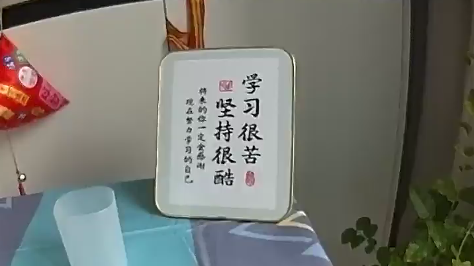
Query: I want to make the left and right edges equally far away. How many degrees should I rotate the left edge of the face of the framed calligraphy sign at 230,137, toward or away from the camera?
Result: turn it toward the camera by 11°
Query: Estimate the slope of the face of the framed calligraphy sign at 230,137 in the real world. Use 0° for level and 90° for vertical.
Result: 65°
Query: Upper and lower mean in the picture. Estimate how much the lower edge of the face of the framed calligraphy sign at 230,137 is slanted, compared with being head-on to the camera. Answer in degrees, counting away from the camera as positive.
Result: -6
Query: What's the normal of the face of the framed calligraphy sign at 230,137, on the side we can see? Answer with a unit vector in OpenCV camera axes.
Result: [-0.18, -0.11, -0.98]
